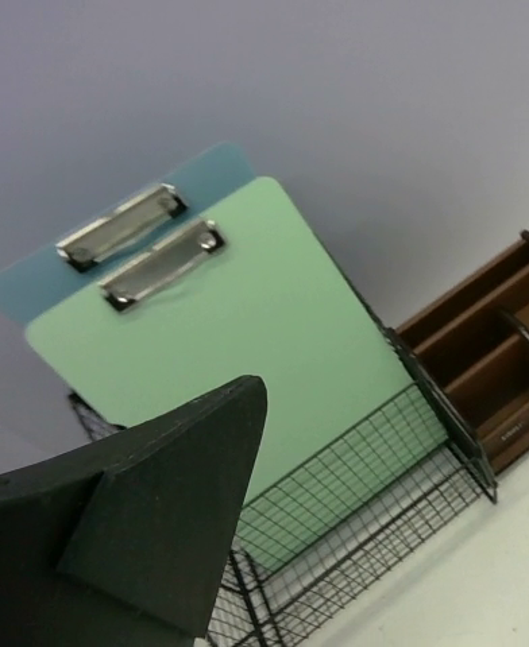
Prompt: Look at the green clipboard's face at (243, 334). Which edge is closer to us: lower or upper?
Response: Upper

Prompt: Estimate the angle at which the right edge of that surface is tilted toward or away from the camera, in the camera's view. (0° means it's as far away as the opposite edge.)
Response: Away by 3 degrees

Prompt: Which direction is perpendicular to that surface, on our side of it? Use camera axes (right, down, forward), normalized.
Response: [0.09, 0.20, -0.98]

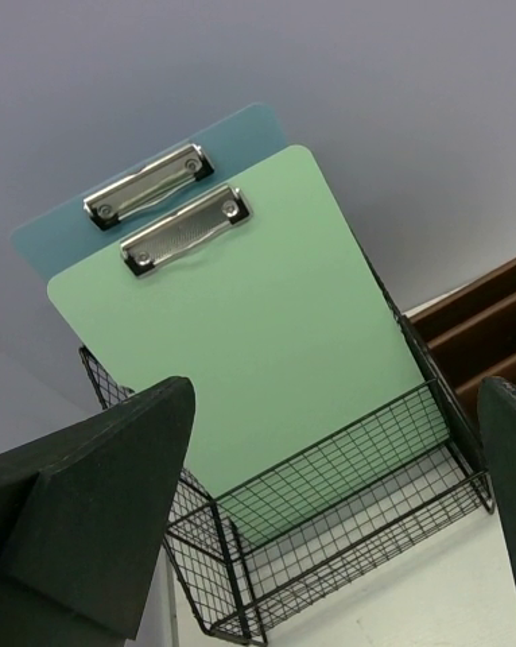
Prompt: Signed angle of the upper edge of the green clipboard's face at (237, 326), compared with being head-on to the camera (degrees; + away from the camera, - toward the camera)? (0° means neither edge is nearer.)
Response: -18

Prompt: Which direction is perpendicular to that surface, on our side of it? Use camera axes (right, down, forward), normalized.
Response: [0.08, 0.30, -0.95]

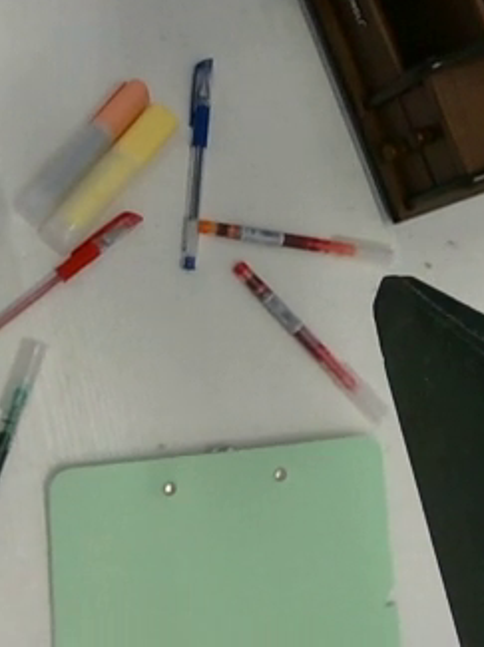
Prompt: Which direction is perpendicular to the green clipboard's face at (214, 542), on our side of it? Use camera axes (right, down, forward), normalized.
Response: [0.36, -0.03, -0.93]

